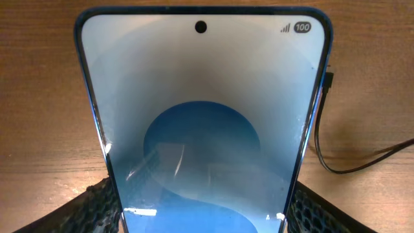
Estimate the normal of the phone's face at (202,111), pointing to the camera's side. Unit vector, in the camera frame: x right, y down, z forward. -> [-0.05, 0.41, -0.91]
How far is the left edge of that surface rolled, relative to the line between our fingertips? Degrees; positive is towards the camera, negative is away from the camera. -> -3
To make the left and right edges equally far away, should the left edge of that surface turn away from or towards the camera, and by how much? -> turn it towards the camera by 5°
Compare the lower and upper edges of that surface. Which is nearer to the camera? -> upper
